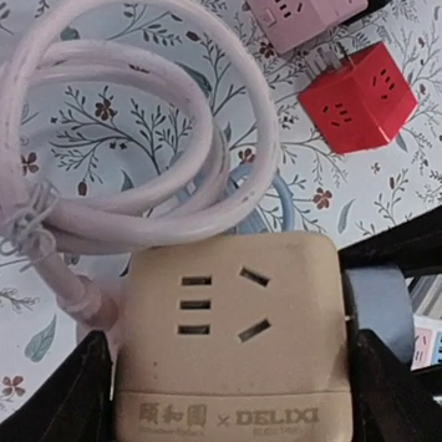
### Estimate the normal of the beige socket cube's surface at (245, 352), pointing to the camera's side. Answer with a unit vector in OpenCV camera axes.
[-0.14, -0.54, -0.83]

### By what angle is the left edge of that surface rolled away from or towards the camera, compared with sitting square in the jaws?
7 degrees away

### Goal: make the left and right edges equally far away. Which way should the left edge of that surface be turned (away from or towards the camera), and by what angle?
turn it 5 degrees towards the camera

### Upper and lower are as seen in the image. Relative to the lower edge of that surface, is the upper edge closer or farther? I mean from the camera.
farther

